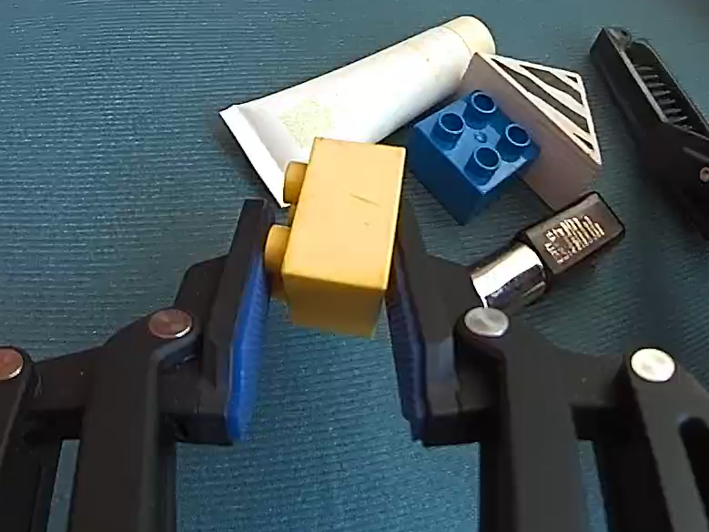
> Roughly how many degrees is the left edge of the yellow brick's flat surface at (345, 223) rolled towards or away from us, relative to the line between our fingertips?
2 degrees towards
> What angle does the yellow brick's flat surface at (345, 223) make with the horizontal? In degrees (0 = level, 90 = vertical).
7 degrees
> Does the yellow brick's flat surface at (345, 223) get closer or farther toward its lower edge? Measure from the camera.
closer
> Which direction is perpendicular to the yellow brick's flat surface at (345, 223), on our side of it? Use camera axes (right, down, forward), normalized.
x=0.09, y=-0.38, z=-0.92
